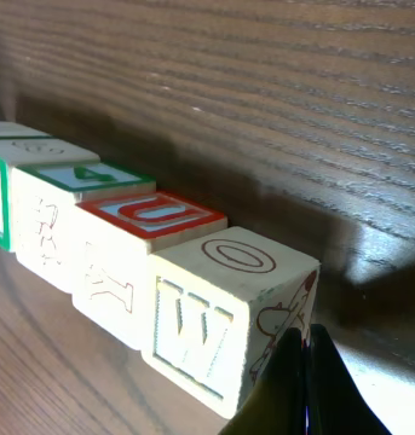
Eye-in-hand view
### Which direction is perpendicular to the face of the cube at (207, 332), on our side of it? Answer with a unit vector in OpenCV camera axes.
(-0.67, 0.17, -0.72)

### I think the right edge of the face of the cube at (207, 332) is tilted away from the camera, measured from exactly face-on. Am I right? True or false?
False

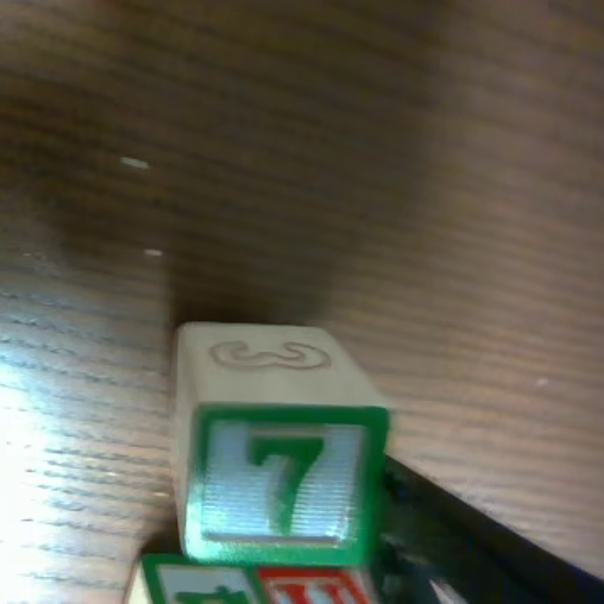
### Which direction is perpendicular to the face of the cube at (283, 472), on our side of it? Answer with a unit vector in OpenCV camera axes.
(0.33, 0.20, -0.92)

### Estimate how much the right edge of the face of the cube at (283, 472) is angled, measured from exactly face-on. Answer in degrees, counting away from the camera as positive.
19

